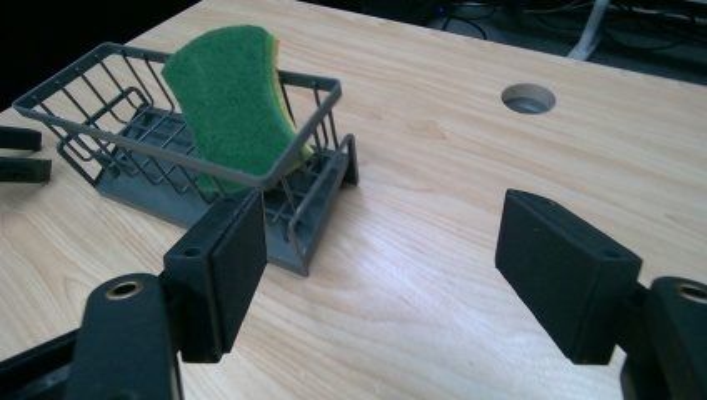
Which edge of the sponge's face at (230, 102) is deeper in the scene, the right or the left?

Left.

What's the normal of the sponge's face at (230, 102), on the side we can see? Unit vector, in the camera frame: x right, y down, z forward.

(-0.21, 0.09, -0.97)

